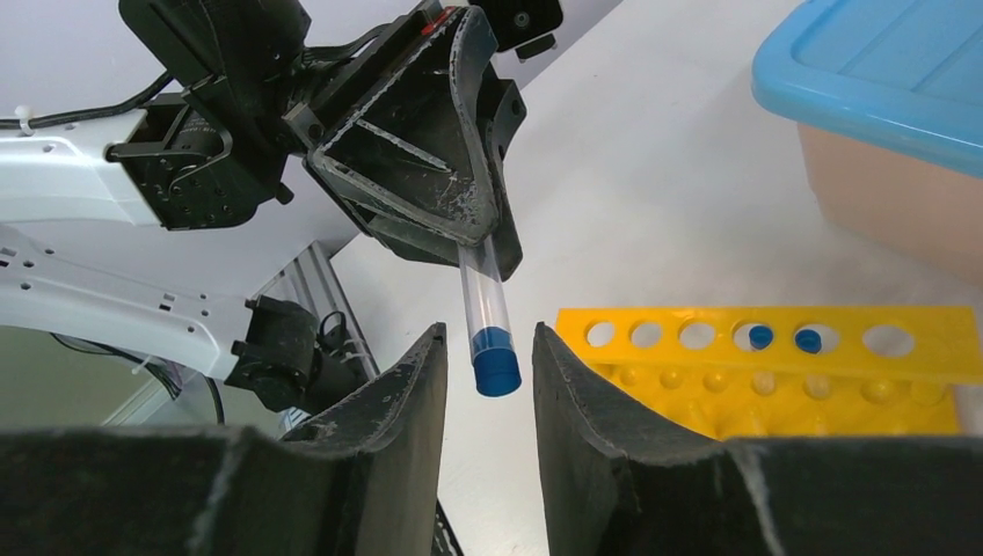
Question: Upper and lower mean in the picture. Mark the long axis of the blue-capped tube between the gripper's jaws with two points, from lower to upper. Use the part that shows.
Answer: 501,396 and 473,239

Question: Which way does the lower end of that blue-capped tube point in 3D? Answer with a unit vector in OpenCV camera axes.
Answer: [0.14, 0.69, -0.72]

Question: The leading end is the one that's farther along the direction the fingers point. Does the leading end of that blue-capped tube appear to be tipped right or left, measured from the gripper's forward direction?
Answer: Left.

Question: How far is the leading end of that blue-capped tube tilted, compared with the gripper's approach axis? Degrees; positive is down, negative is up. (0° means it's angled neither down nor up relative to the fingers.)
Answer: 7

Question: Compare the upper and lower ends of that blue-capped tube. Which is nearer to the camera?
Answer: The lower end.

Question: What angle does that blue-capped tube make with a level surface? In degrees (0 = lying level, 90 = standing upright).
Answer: 4 degrees.

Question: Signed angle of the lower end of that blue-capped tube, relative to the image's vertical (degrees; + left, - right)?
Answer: -10

